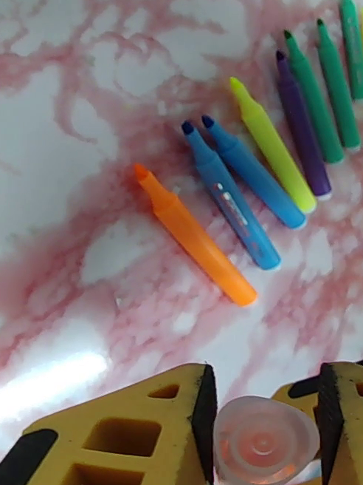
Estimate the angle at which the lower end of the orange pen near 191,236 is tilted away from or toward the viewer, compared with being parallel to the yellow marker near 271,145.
away from the viewer by 2°
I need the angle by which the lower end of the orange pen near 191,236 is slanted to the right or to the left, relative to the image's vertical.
to the right by 40°
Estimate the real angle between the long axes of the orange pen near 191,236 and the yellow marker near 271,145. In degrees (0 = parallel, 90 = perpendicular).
2°
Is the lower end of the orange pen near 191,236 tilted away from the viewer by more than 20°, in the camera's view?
yep
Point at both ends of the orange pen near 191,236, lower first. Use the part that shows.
250,304 and 134,165
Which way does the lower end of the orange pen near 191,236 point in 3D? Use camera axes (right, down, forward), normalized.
x=0.54, y=0.63, z=0.56
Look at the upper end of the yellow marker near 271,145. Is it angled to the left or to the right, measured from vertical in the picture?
to the left
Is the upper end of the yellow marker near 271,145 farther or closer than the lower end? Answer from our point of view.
closer
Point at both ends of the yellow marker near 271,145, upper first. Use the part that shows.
230,78 and 311,212
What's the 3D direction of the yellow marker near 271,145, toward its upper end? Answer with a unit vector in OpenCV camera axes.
x=-0.54, y=-0.65, z=-0.53
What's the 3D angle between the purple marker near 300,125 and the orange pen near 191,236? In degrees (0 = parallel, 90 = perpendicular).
19°
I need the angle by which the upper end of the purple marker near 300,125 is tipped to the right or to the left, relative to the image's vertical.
to the left by 17°
